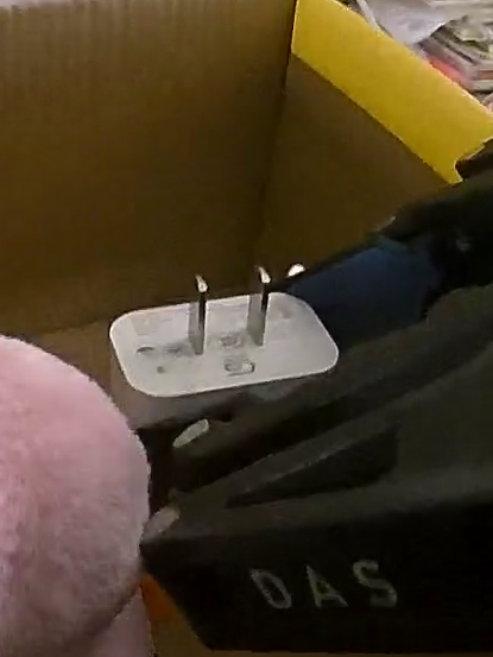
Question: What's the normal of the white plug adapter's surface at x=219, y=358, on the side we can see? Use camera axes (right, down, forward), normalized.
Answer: (0.06, -0.72, -0.69)

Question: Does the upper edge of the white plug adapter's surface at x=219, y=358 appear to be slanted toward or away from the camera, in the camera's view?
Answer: away

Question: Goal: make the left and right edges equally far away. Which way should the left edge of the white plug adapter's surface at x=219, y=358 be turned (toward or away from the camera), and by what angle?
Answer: turn it 4 degrees away from the camera

